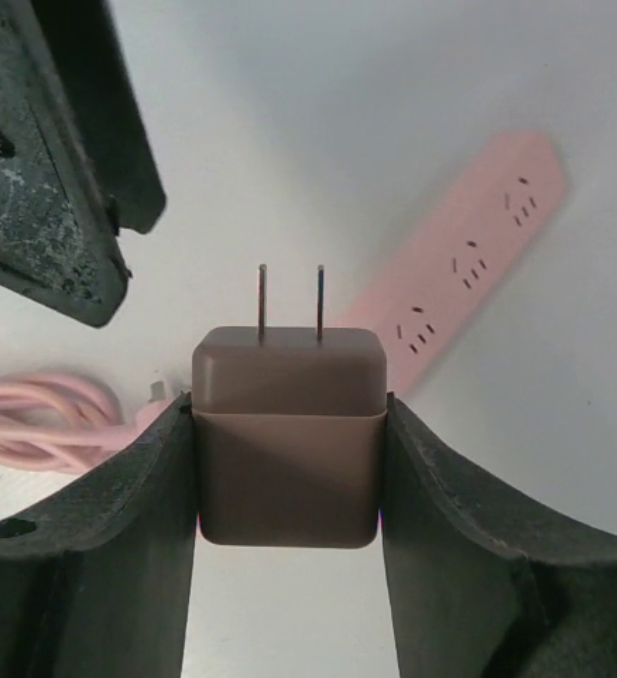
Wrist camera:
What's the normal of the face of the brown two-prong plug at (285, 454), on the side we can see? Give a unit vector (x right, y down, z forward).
(0.00, 0.25, -0.97)

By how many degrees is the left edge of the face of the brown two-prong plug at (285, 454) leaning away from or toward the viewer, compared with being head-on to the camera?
Away by 2 deg

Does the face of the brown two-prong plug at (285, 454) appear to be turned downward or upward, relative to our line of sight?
Down

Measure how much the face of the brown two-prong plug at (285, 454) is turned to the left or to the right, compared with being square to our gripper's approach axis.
Left by 2 deg

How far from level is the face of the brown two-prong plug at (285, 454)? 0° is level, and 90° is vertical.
23 deg

